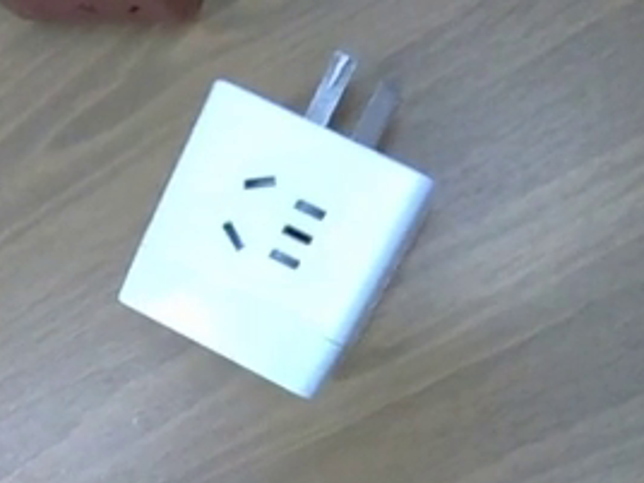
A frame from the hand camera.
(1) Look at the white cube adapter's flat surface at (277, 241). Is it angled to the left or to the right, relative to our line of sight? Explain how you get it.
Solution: Normal (right, down, forward): (-0.11, -0.08, -0.99)
Result: left
